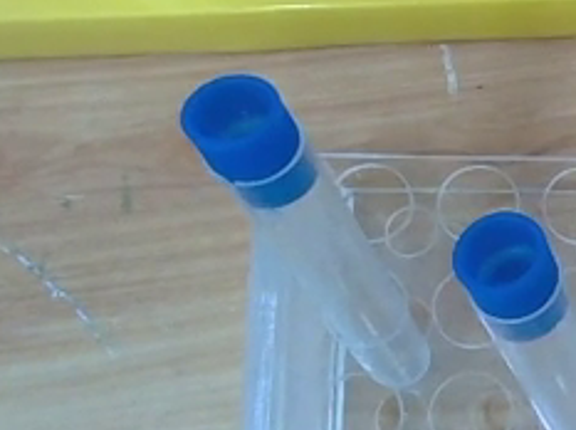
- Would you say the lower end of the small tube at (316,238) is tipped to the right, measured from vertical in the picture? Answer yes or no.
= yes
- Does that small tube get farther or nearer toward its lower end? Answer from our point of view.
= farther
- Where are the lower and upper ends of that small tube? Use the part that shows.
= (417,382) and (208,82)
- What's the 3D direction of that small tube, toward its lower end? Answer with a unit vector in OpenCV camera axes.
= x=0.33, y=0.51, z=0.79
